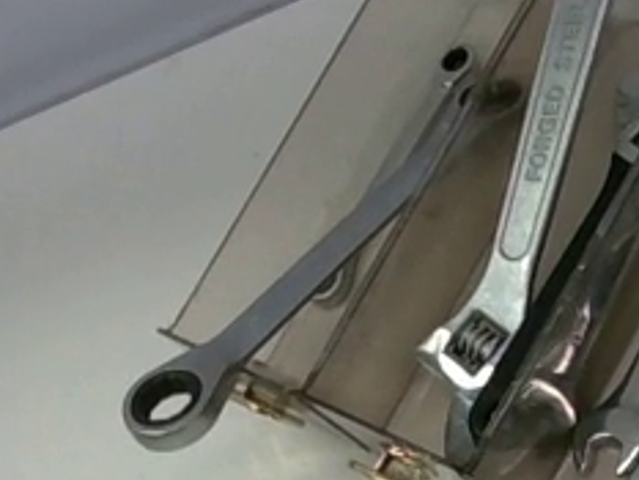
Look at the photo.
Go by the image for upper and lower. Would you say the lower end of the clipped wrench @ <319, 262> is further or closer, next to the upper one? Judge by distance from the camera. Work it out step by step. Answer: Ends: lower <140, 442>; upper <506, 76>
Axis, upper to lower (right, down, forward): [-0.63, 0.61, -0.49]
Result: closer
